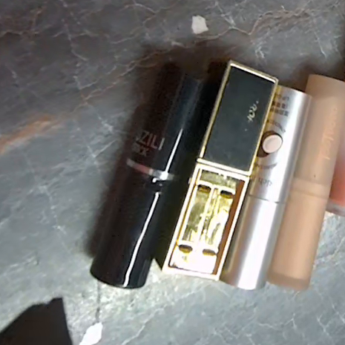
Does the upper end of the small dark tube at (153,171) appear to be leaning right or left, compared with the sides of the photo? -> right
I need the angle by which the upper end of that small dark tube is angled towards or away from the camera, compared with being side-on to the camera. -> towards by 7°
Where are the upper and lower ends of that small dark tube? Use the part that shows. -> (186,69) and (117,286)
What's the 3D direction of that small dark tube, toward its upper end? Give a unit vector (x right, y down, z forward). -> [0.29, -0.95, -0.10]
